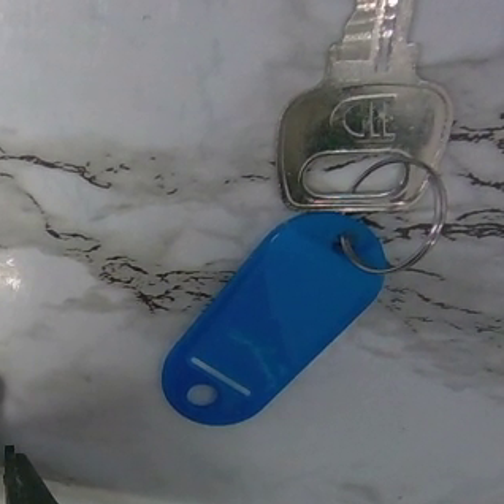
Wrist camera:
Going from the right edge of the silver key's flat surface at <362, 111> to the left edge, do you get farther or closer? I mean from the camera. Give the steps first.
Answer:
Normal (right, down, forward): x=0.08, y=0.30, z=-0.95
Result: Closer
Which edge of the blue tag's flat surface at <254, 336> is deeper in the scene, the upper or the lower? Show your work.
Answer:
Normal (right, down, forward): x=0.02, y=0.32, z=-0.95
Result: Lower
